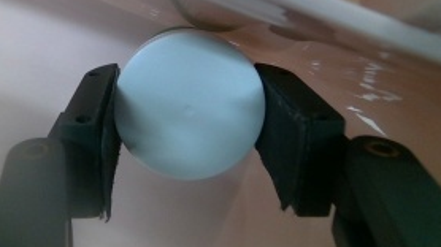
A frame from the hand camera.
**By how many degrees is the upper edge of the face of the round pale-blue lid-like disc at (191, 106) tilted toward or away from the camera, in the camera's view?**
toward by 12 deg

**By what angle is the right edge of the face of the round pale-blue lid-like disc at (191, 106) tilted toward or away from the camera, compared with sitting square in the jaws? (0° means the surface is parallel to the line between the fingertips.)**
toward by 2 deg

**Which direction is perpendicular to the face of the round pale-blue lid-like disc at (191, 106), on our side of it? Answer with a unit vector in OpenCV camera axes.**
[0.15, 0.26, -0.95]

